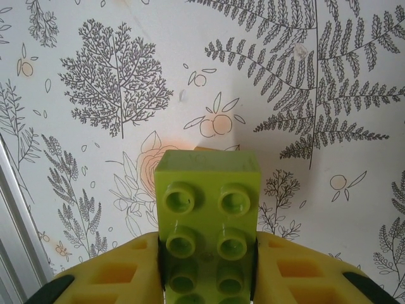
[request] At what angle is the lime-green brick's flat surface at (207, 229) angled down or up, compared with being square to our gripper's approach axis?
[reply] 10° up
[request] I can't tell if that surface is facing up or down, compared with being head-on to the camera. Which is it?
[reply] Down
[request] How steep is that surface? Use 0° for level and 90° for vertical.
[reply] 11°
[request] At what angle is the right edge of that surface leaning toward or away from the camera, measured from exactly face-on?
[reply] 1° toward the camera
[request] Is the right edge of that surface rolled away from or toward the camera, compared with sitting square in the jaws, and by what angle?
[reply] 2° toward the camera
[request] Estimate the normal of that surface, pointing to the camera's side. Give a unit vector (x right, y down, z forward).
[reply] [-0.04, 0.26, -0.96]
